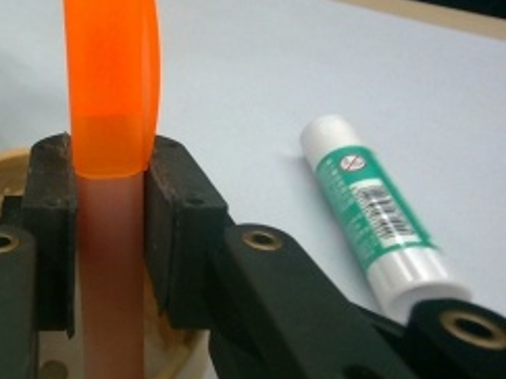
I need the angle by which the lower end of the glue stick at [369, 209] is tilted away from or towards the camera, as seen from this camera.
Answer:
towards the camera by 41 degrees
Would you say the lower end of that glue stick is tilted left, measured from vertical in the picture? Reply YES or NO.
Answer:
NO
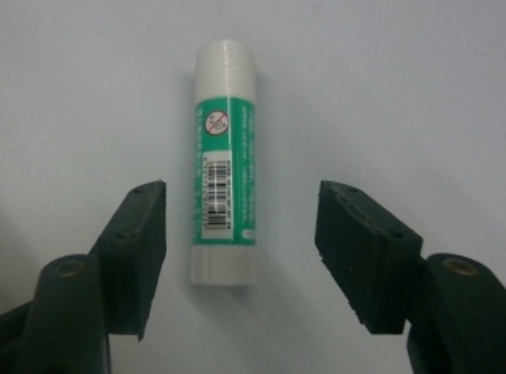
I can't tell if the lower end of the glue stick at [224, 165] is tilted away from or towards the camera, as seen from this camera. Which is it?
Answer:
towards the camera
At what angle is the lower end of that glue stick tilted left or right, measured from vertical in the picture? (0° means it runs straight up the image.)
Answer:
0 degrees
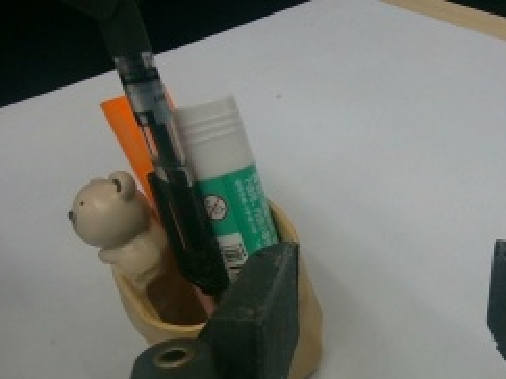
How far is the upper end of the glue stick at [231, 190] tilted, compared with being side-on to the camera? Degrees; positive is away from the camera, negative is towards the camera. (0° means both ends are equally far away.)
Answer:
-6
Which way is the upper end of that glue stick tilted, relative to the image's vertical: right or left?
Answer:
left
